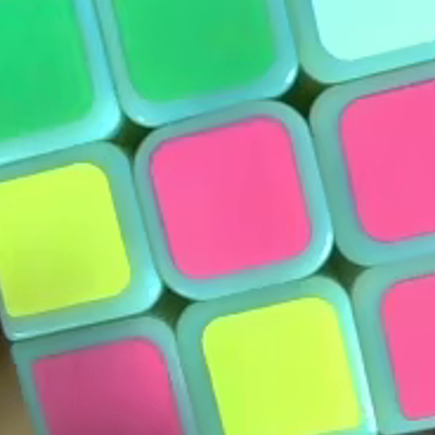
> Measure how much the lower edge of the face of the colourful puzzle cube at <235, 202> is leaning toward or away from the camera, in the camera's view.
5° away
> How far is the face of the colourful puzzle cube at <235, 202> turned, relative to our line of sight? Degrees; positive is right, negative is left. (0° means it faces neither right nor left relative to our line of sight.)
-4
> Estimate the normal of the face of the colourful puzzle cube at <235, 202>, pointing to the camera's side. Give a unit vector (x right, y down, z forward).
x=-0.08, y=0.10, z=-0.99
